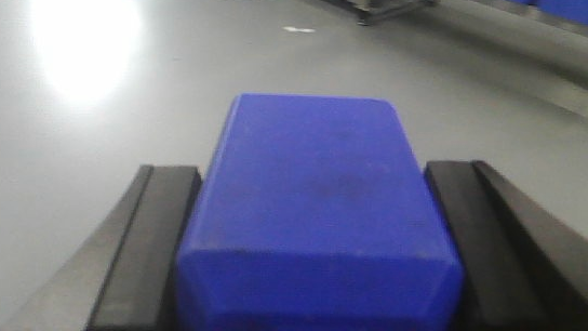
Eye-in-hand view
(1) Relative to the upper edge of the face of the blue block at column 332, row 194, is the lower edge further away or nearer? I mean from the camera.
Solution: Nearer.
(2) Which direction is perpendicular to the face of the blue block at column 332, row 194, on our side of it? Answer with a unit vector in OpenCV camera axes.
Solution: [0.04, -0.82, -0.57]
